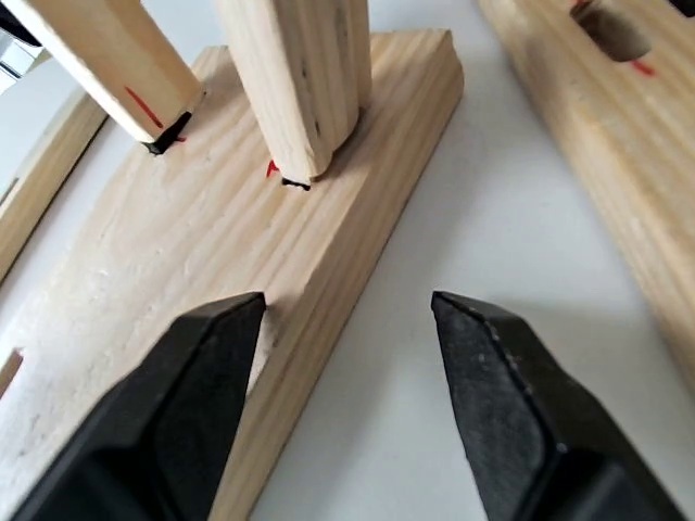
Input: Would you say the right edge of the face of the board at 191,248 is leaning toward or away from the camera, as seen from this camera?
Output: Toward the camera
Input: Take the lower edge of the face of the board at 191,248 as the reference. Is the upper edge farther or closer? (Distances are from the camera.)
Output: Farther
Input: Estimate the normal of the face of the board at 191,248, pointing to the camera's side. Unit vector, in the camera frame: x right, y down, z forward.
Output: [-0.31, -0.44, -0.84]
